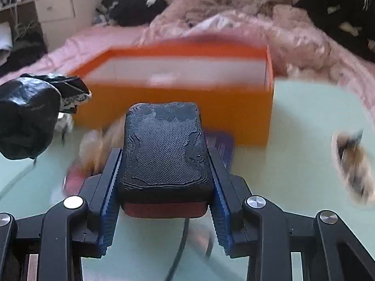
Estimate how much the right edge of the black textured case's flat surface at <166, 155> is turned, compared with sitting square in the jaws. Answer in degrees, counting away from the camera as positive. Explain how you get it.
Normal (right, down, forward): x=-0.01, y=-0.66, z=-0.75
Line between the fingertips: x=0.99, y=-0.01, z=0.10
Result: -5
